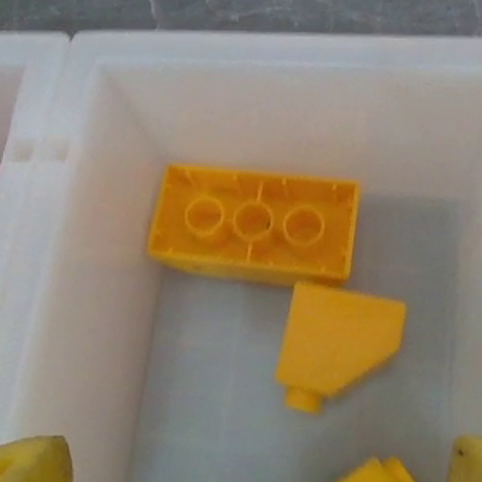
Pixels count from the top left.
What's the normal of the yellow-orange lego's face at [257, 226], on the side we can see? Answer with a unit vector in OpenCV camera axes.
(-0.15, -0.26, -0.95)
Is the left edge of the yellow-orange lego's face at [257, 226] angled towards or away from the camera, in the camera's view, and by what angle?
7° away
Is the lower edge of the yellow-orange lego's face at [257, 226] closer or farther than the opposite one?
closer
